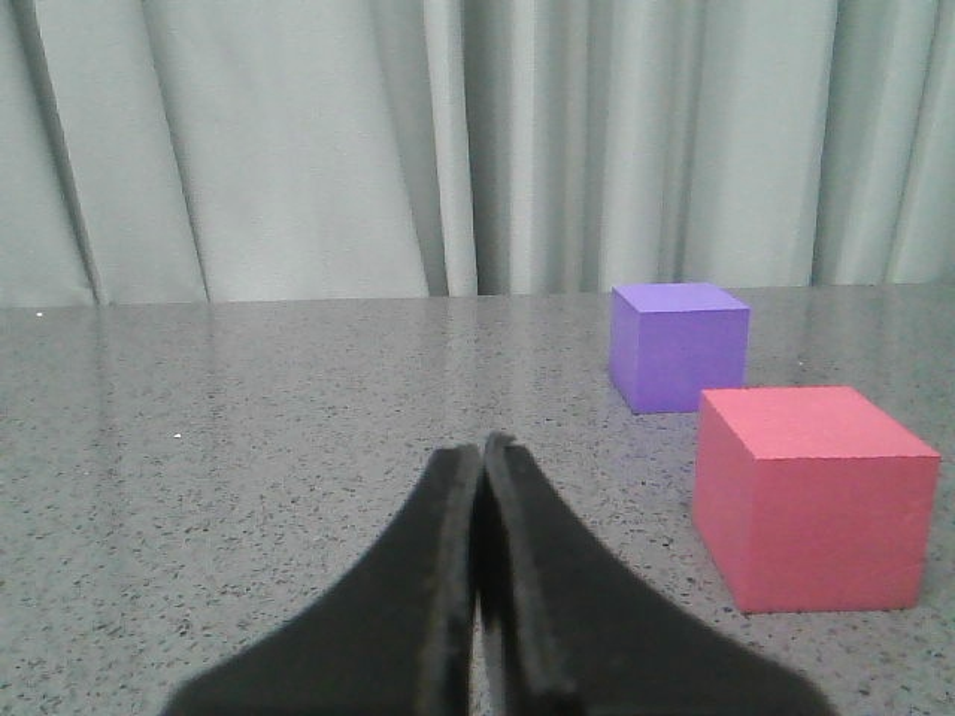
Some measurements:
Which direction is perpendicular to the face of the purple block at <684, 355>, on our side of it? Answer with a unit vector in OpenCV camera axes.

(0.05, 0.35, -0.94)

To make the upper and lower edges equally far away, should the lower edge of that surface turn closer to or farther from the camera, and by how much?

Turn it 21 degrees closer to the camera.

